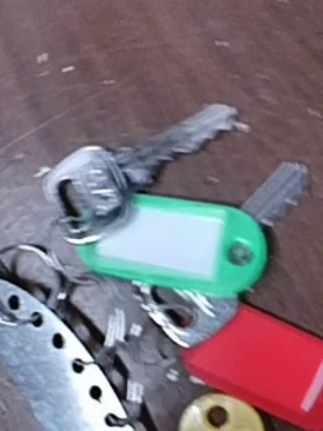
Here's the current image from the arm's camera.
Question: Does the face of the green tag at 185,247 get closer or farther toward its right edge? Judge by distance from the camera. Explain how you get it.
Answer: Normal (right, down, forward): [-0.24, -0.22, -0.95]
Result: closer

